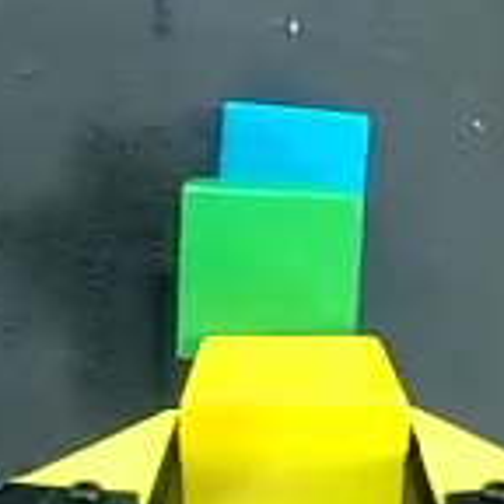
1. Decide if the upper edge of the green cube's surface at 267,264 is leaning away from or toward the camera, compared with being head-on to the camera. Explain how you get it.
Normal (right, down, forward): x=0.02, y=0.15, z=-0.99
Result: Toward the camera
